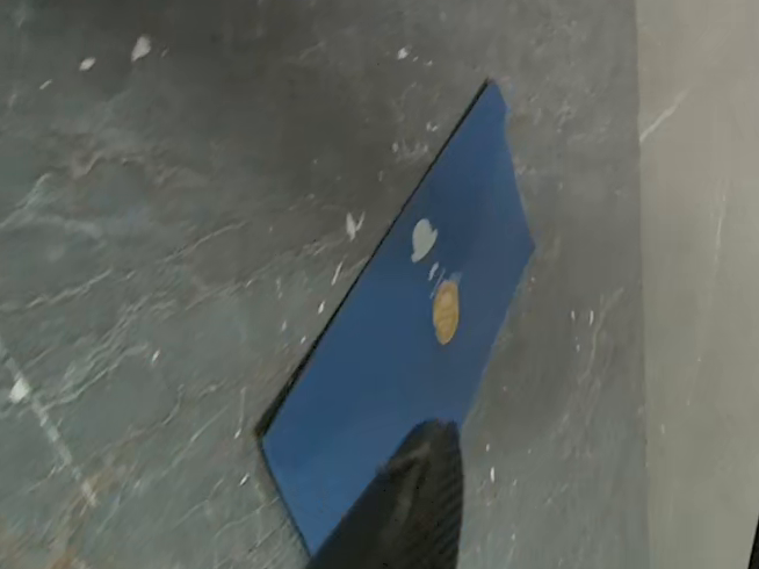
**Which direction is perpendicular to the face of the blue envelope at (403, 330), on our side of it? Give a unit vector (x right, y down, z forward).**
[0.86, -0.01, -0.51]

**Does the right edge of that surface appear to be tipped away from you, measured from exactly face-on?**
yes

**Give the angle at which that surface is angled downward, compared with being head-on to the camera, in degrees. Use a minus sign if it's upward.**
0

